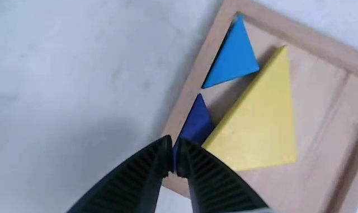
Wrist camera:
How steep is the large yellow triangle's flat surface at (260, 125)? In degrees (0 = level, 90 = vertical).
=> 4 deg
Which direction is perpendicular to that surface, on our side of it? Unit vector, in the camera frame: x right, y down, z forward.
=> (0.06, -0.01, -1.00)
